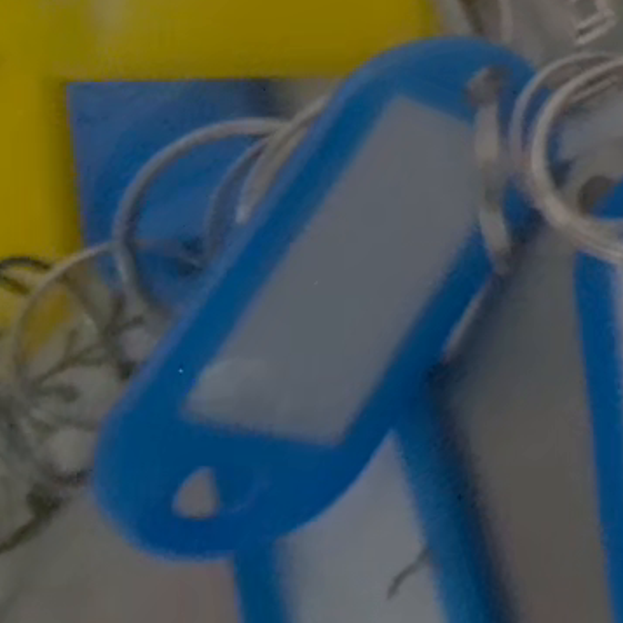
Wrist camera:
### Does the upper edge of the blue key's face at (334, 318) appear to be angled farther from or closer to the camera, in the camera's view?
Closer

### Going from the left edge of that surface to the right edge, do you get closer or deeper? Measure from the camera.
Deeper

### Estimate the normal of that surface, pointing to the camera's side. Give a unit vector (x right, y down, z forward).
[0.14, 0.42, -0.90]

